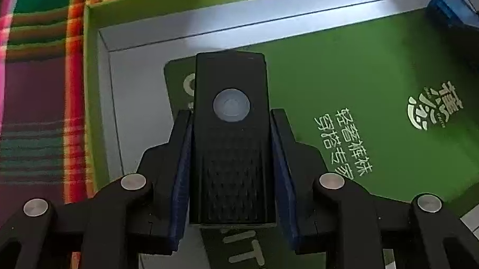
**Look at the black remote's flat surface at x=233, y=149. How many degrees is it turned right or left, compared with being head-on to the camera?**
4 degrees right

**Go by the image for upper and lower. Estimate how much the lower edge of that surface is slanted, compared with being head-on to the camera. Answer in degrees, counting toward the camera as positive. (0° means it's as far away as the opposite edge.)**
15

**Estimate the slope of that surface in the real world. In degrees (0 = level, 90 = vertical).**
1 degree

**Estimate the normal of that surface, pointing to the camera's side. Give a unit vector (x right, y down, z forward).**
(0.07, -0.30, -0.95)

